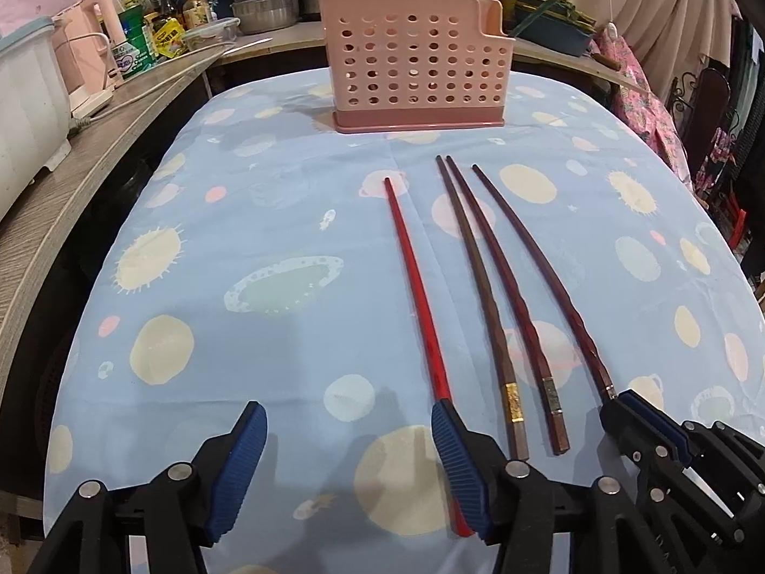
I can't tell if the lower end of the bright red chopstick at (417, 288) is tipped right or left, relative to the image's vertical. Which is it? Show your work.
Ends: lower (443, 401); upper (386, 178)
Result: Right.
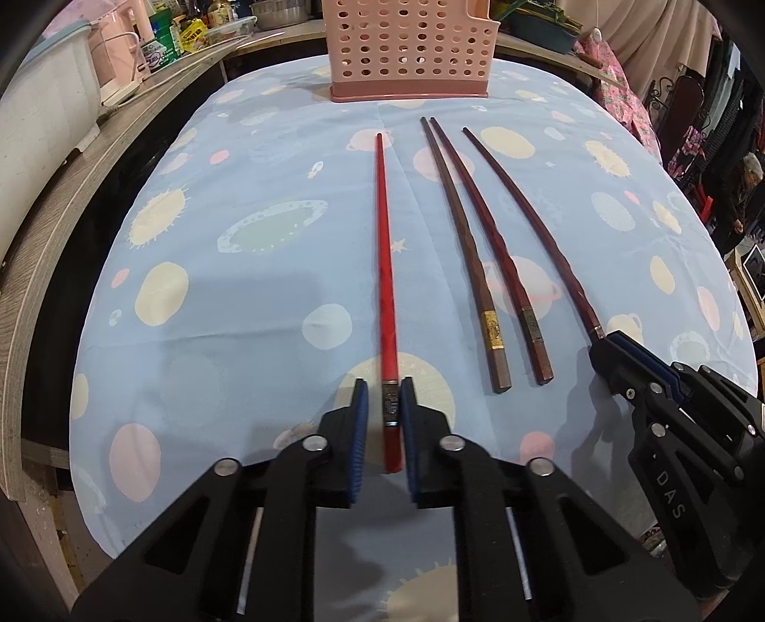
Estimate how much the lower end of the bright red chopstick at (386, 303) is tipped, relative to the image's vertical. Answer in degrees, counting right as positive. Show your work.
Ends: lower (393, 473); upper (378, 134)
Result: 3
